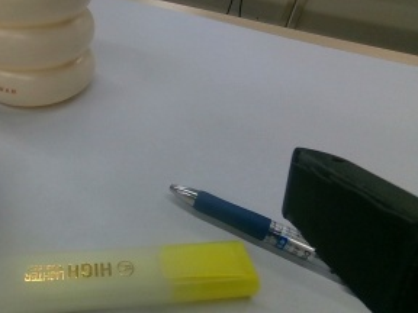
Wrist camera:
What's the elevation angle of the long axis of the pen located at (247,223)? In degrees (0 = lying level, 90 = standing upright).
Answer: 2 deg
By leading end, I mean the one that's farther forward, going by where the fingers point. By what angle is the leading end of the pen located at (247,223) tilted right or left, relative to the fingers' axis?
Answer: 59 deg left
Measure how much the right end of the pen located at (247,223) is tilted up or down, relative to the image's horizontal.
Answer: 27 deg down
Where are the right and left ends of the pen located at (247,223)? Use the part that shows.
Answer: (345,271) and (171,184)
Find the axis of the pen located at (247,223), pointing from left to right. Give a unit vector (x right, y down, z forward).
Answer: x=0.91, y=0.41, z=-0.10
